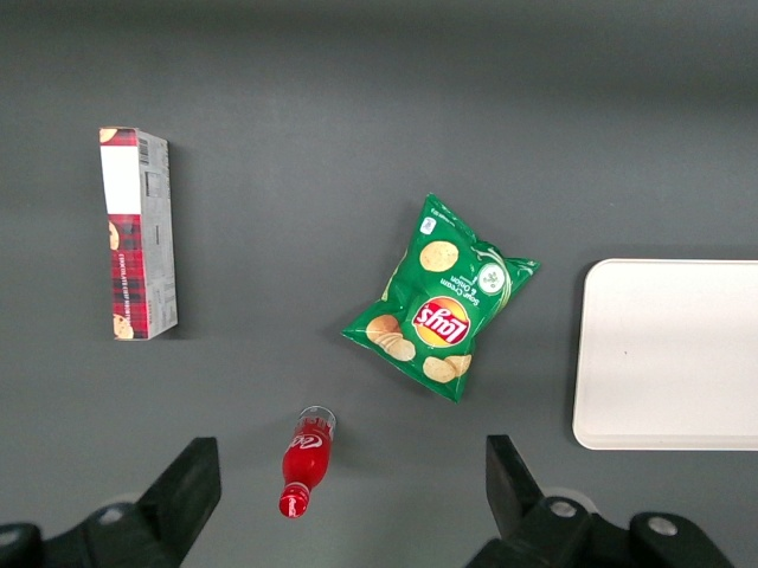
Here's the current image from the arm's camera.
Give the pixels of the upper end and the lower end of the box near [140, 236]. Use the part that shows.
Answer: [133, 128] and [147, 339]
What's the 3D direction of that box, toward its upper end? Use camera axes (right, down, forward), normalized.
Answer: (0.02, -0.99, -0.16)
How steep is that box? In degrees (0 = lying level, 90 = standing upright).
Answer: 1 degree
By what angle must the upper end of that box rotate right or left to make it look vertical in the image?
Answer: Turn it 4 degrees right
